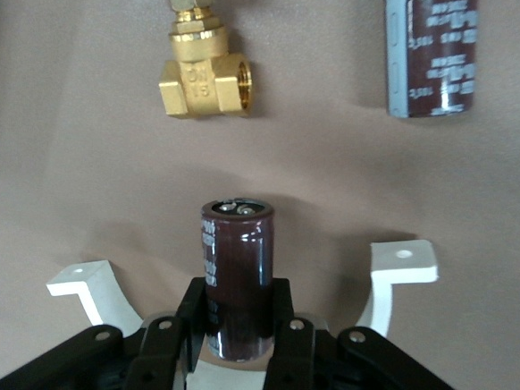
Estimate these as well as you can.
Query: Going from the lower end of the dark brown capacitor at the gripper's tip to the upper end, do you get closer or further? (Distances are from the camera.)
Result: closer
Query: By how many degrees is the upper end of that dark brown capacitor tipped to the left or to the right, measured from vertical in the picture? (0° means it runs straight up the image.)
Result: 0 degrees
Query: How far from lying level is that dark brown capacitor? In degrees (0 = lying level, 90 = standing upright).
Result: 10 degrees
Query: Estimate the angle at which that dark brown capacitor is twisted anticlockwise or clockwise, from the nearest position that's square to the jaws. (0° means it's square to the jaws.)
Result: clockwise by 1 degree
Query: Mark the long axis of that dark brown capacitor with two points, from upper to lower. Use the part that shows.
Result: (x=239, y=198) and (x=240, y=361)
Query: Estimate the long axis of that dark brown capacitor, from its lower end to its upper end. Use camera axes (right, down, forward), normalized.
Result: x=0.00, y=-0.98, z=-0.19
